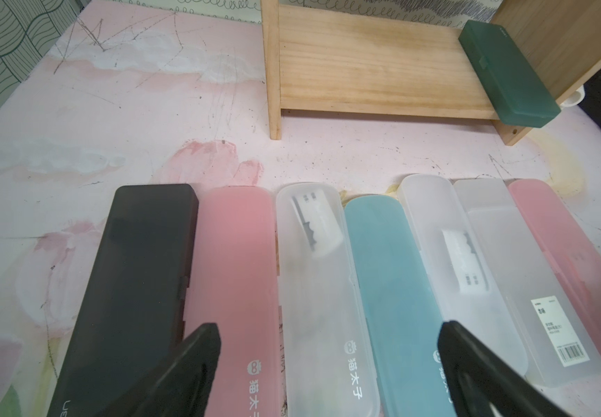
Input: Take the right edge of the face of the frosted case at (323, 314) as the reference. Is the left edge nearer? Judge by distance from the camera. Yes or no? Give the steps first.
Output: Normal (right, down, forward): x=0.09, y=-0.50, z=-0.86
Result: Yes
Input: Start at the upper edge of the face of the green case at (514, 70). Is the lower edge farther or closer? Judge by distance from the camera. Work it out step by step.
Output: Normal (right, down, forward): x=-0.01, y=-0.44, z=-0.90
Result: Closer
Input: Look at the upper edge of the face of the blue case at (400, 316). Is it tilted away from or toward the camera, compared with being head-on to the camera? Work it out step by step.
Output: Normal (right, down, forward): x=0.06, y=-0.50, z=-0.87
Result: Away
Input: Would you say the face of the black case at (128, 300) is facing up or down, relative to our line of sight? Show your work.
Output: Normal (right, down, forward): x=0.00, y=-0.44, z=-0.90
Result: Up
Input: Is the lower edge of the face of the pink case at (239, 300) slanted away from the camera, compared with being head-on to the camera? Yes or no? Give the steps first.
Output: Normal (right, down, forward): x=0.05, y=-0.50, z=-0.87
Result: No
